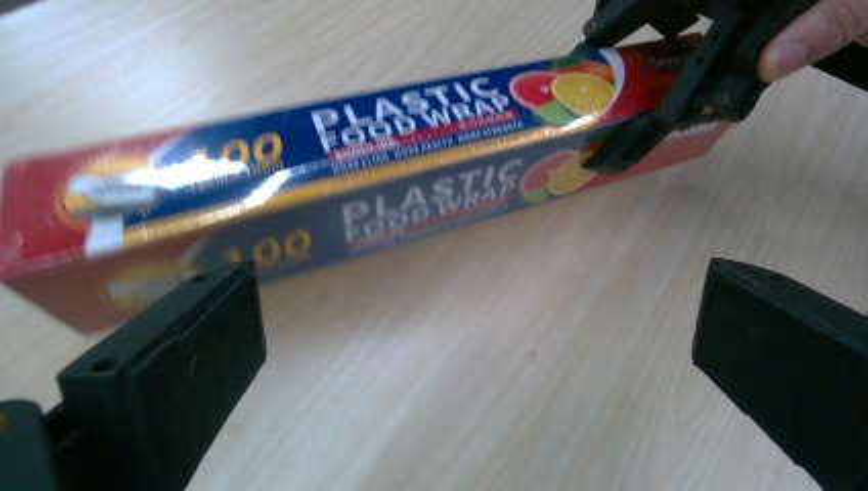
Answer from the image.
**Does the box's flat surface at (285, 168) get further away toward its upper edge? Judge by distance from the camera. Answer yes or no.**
yes

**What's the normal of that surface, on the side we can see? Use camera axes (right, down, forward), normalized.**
x=0.14, y=-0.39, z=-0.91

